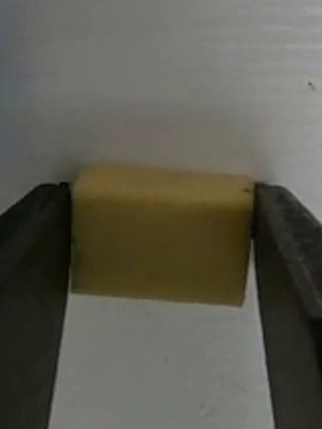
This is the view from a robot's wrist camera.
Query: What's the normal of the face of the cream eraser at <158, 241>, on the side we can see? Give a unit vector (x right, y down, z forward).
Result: (-0.05, 0.42, -0.90)
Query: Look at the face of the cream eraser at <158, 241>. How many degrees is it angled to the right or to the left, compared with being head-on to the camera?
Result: left by 3 degrees
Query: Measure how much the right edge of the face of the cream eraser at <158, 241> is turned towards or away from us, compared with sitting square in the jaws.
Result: 0 degrees
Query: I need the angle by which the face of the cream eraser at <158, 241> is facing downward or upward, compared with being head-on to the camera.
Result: down by 27 degrees
